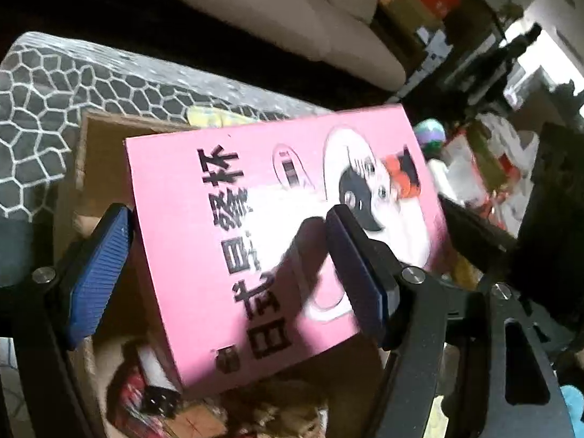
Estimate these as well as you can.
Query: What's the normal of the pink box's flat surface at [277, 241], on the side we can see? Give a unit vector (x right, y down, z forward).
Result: [0.54, -0.14, -0.83]
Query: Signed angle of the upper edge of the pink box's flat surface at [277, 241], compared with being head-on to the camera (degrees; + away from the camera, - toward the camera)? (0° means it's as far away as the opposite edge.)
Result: 5
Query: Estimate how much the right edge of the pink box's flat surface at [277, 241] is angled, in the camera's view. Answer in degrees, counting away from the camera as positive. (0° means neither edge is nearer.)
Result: 30
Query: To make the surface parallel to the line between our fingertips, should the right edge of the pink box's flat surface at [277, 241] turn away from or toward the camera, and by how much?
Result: Turn it 21° toward the camera
